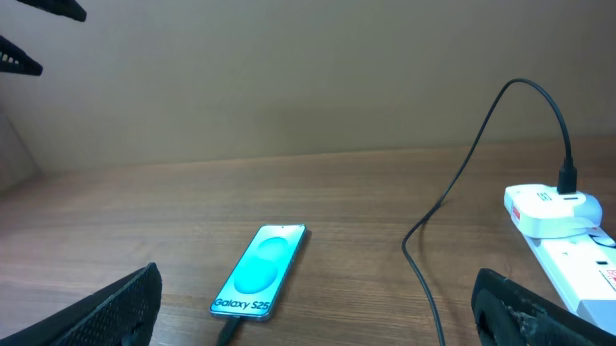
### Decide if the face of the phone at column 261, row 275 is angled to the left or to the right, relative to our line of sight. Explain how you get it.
Normal (right, down, forward): [-0.22, -0.88, -0.43]
Result: left

